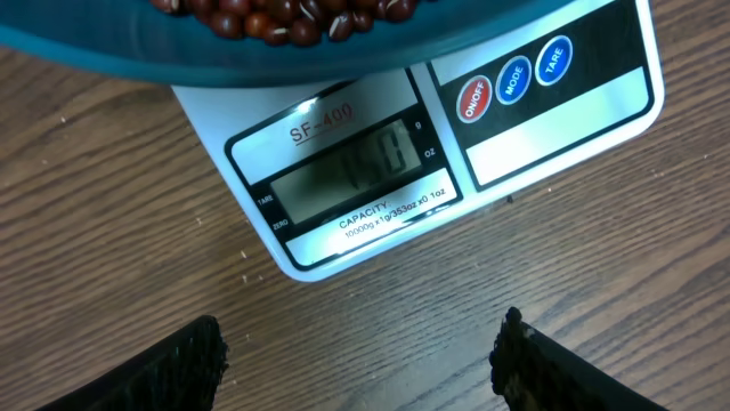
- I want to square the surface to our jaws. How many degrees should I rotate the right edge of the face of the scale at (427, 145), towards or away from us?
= turn it towards us by 3°
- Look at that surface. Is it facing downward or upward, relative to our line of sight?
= down
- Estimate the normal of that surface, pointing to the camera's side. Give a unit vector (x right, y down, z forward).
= [0.05, 0.31, -0.95]
